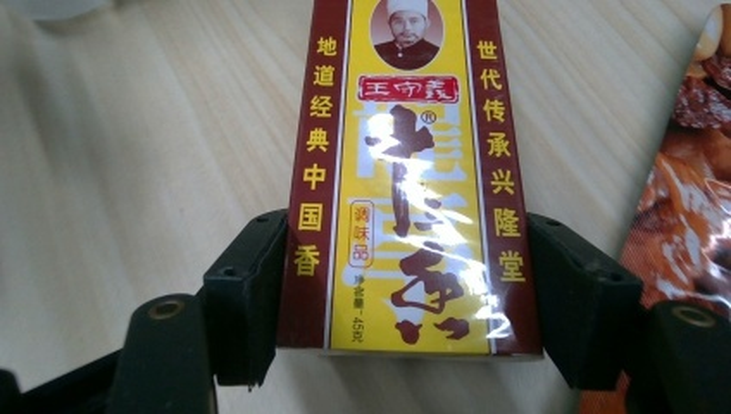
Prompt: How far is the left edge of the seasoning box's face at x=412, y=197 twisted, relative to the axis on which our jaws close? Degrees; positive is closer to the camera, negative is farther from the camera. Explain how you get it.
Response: Normal (right, down, forward): (-0.06, -0.34, -0.94)
Line between the fingertips: (1.00, 0.01, 0.01)
Result: -4

